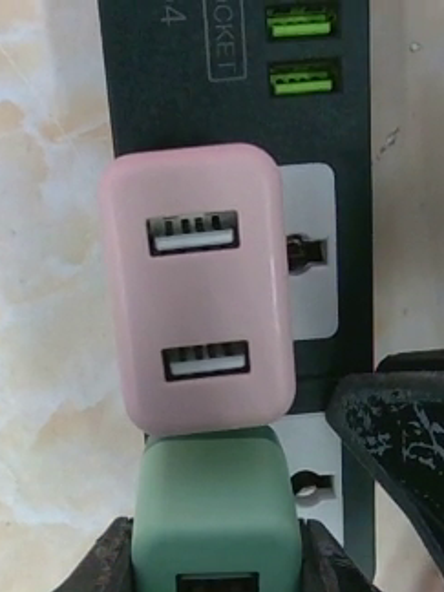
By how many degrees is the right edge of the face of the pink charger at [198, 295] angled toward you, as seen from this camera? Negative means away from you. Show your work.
Normal (right, down, forward): [0.07, 0.14, -0.99]
Result: -2
